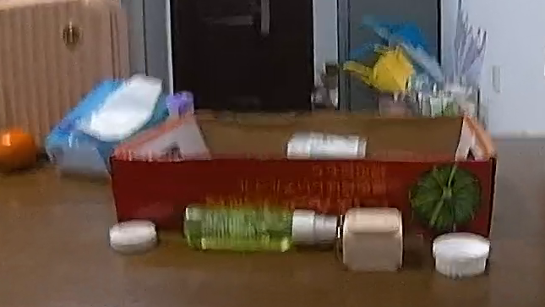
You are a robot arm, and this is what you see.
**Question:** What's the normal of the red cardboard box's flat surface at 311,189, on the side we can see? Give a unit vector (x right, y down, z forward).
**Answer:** [-0.20, 0.24, -0.95]

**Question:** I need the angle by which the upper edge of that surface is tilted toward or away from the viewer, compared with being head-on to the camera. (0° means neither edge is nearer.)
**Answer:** 17° toward

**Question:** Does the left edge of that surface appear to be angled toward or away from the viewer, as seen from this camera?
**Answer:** Away

